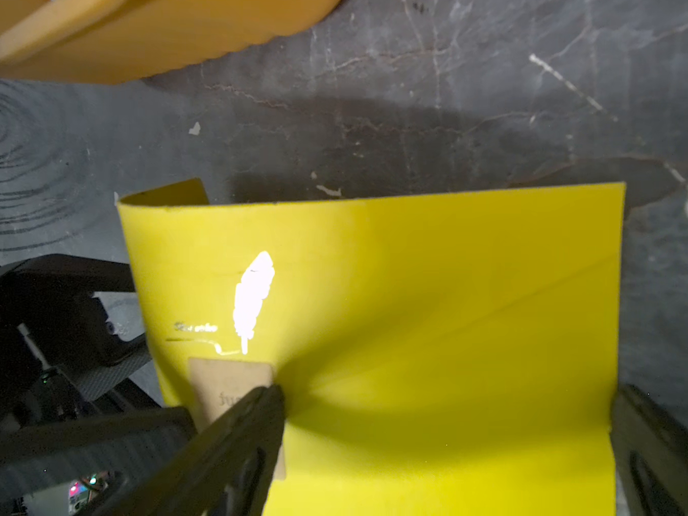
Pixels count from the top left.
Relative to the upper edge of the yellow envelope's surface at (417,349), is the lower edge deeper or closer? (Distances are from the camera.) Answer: deeper
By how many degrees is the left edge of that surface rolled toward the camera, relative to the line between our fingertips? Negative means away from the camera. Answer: -2
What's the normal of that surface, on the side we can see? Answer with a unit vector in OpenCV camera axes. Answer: x=-0.32, y=0.27, z=-0.91
